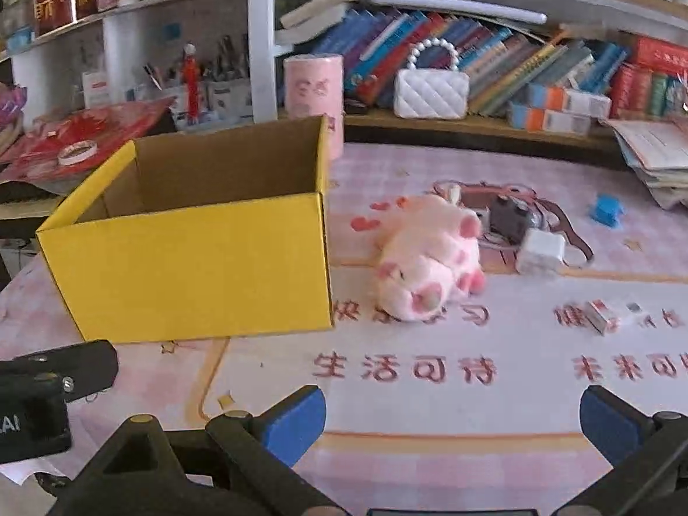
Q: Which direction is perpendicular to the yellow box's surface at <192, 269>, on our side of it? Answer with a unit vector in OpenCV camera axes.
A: (0.05, 0.55, -0.83)
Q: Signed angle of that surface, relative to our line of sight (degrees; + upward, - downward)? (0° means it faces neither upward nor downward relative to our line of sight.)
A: -36
